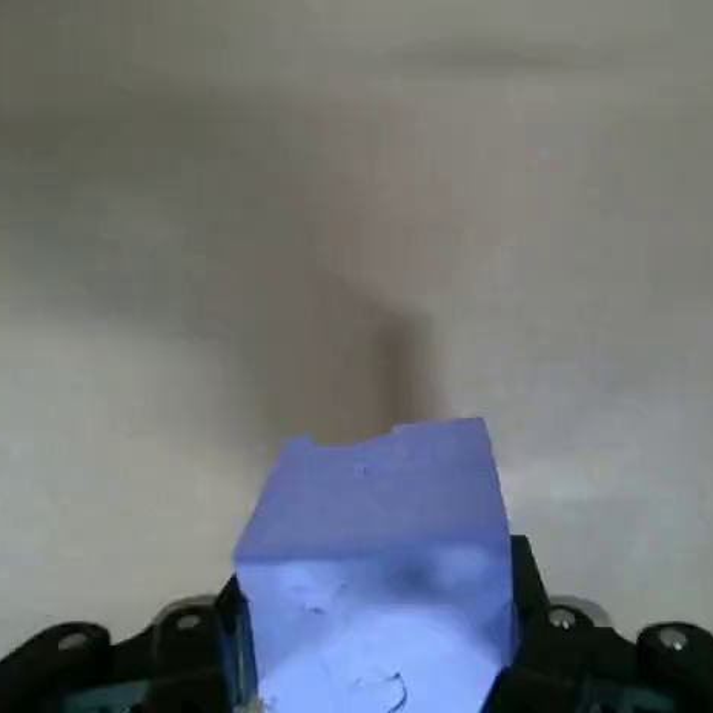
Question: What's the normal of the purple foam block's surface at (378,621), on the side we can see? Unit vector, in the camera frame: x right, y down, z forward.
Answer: x=-0.09, y=0.17, z=-0.98

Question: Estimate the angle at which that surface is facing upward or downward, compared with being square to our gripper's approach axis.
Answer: 2° down

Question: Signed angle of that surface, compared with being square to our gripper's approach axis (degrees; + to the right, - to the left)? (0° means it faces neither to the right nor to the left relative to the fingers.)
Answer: 2

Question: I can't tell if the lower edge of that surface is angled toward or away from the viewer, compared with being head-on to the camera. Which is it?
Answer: away

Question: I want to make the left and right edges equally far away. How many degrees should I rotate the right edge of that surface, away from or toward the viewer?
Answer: turn it 3° away from the viewer

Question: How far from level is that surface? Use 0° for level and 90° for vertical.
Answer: 8°

